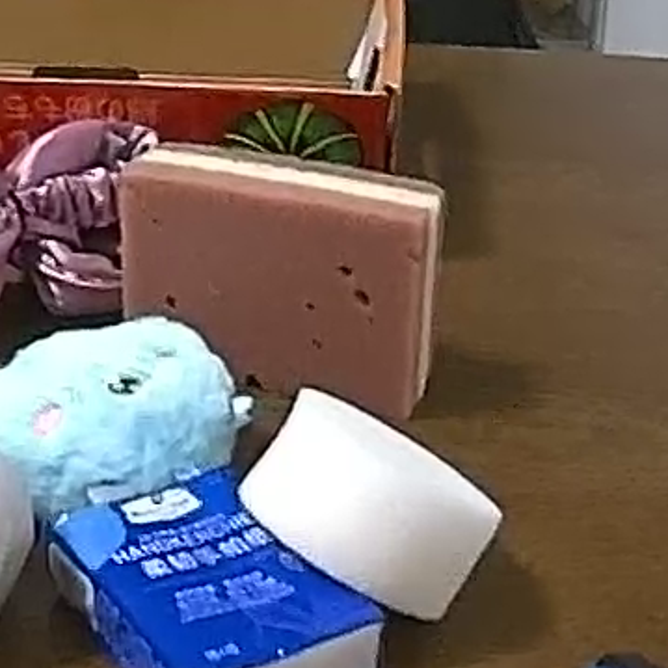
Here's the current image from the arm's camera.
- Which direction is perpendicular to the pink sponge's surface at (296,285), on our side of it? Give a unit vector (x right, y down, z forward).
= x=-0.30, y=0.41, z=-0.86
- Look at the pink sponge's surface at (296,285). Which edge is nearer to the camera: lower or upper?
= The upper edge
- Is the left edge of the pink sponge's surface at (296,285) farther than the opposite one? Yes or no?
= Yes
